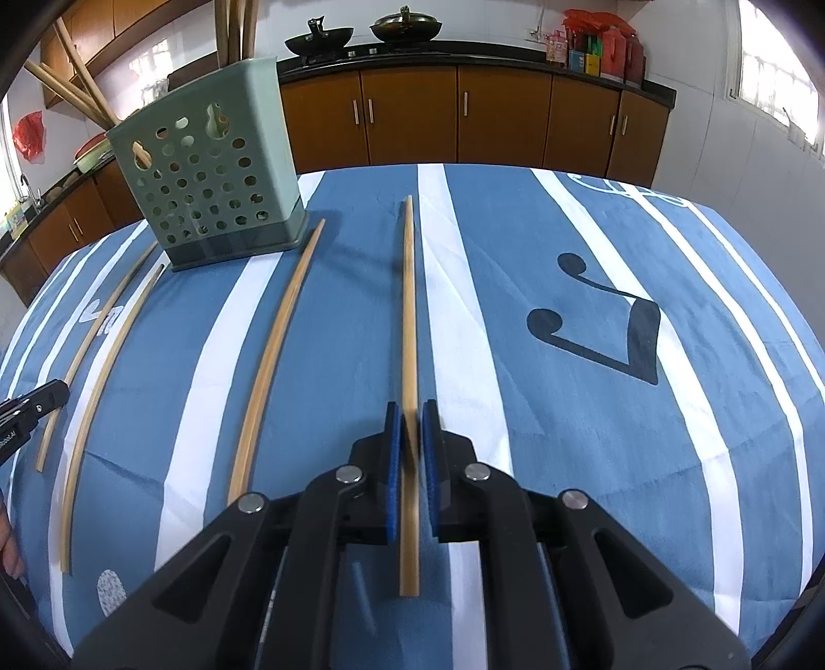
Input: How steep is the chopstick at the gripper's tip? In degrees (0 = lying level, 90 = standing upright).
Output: 0°
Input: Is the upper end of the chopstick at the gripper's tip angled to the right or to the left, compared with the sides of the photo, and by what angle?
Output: 0°
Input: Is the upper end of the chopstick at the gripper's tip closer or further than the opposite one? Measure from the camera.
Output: further
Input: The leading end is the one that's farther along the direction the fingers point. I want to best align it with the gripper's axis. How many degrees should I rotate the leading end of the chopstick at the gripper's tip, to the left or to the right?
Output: turn it right by 1°
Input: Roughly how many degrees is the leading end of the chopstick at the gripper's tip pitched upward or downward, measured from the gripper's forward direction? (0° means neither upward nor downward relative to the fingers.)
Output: up by 35°
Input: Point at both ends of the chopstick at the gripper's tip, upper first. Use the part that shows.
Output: column 408, row 195 and column 410, row 596
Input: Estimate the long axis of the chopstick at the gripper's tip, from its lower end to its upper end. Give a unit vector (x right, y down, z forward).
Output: x=-0.01, y=-0.76, z=0.65
